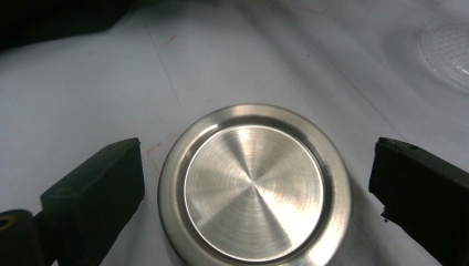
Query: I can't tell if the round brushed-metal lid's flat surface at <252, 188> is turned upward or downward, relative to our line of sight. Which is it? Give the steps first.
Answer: Normal (right, down, forward): (-0.06, -0.46, -0.89)
Result: Upward.
